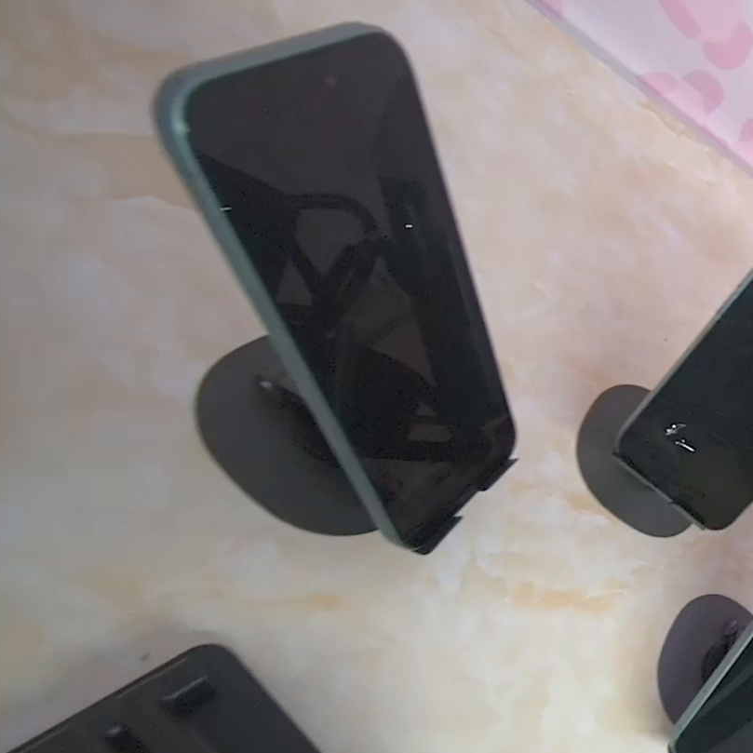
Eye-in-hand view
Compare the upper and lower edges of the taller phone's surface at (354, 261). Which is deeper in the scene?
Lower
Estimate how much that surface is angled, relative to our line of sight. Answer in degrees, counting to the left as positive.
-41
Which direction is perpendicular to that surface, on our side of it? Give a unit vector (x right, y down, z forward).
[0.67, 0.22, -0.71]
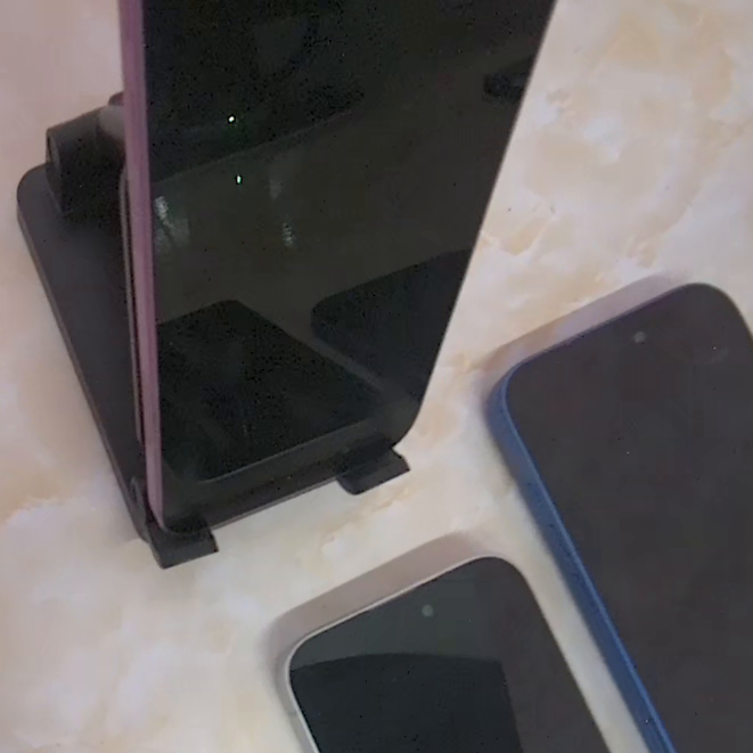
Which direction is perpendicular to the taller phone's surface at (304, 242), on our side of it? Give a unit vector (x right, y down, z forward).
[0.52, 0.64, -0.56]
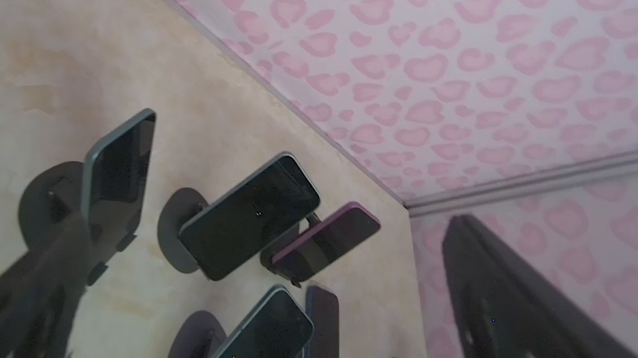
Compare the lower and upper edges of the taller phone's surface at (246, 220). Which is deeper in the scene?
Lower
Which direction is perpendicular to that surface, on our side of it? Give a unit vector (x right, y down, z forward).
[0.21, 0.48, -0.85]
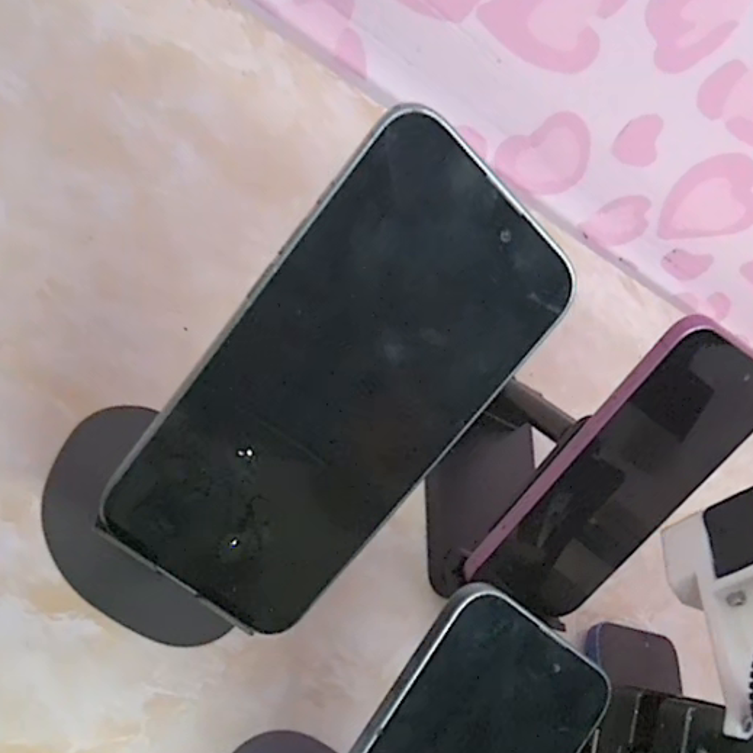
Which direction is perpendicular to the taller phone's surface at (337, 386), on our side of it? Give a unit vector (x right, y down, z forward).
[0.10, 0.32, -0.94]
